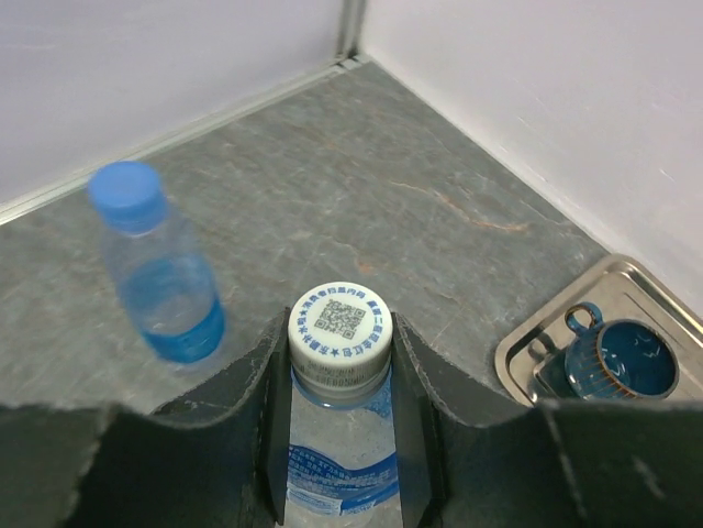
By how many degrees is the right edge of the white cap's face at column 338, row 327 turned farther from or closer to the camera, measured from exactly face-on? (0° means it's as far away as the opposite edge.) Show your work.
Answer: Normal (right, down, forward): [0.08, -0.70, -0.71]
Result: 4 deg farther
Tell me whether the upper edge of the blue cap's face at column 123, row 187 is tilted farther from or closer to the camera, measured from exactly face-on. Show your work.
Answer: Normal (right, down, forward): [0.23, -0.51, -0.83]
Result: Farther
